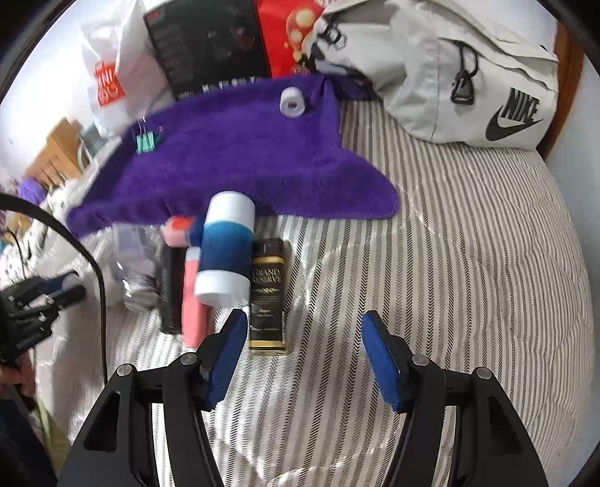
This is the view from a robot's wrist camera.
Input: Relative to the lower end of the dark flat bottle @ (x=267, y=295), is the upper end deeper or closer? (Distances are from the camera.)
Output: deeper
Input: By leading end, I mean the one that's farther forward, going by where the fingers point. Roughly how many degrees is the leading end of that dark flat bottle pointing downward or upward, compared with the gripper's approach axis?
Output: upward by 48 deg
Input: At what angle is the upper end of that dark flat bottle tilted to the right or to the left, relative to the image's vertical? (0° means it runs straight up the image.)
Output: to the right by 3 deg
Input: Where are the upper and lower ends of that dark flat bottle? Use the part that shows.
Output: (x=270, y=237) and (x=265, y=352)
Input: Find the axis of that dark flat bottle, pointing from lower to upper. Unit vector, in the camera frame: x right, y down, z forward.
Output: x=0.00, y=-0.87, z=0.50
